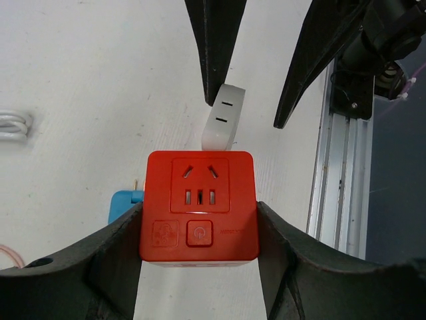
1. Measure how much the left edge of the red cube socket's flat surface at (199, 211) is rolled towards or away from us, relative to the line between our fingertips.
Towards by 1°
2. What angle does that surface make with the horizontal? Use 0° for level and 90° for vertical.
9°
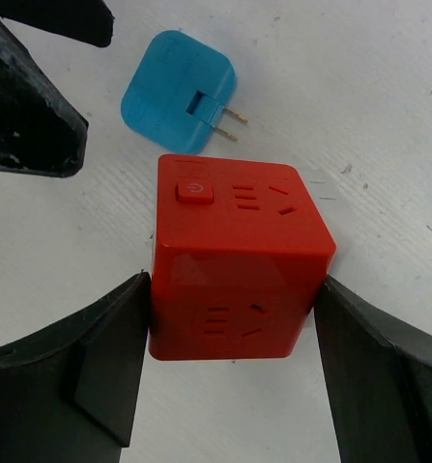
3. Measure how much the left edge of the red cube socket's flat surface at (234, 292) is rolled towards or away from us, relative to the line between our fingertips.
Towards by 8°
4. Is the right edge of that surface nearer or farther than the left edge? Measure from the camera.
Farther
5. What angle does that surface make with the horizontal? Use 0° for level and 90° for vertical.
35°
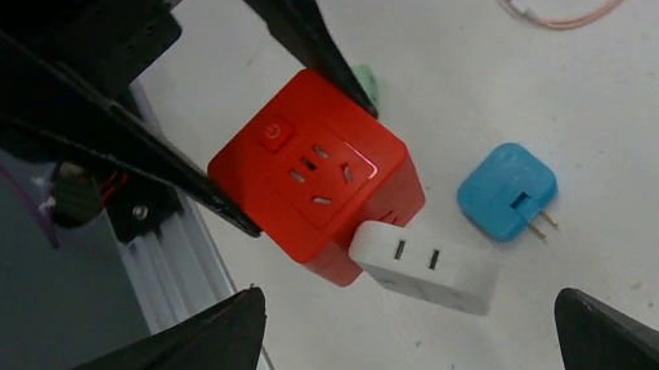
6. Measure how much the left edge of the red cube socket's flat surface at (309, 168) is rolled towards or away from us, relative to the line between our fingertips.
Away by 7°
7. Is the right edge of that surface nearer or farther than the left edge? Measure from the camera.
Nearer
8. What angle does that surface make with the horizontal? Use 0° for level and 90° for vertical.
9°
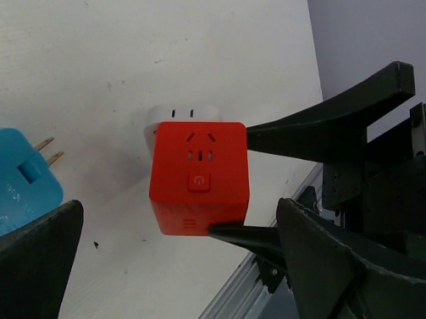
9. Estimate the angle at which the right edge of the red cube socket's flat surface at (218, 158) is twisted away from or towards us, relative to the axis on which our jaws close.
Towards by 2°
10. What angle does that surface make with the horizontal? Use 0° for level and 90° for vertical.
58°
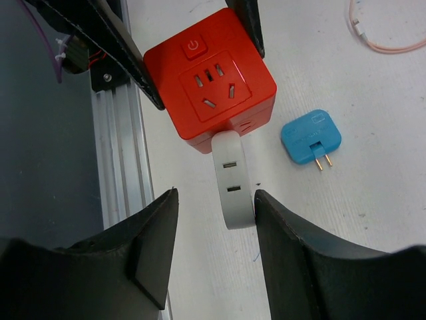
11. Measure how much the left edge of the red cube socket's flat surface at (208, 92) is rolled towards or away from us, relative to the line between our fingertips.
Away by 7°
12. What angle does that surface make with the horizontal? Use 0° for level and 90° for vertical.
9°
